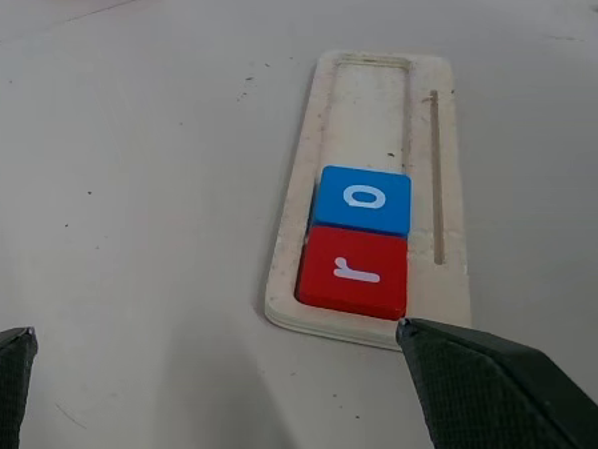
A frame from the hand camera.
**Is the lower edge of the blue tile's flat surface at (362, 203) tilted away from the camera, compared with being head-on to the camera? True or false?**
False

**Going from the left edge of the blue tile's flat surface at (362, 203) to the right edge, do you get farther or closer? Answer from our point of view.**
Farther

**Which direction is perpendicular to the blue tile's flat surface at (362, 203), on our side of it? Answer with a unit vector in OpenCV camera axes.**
x=0.12, y=-0.70, z=-0.71

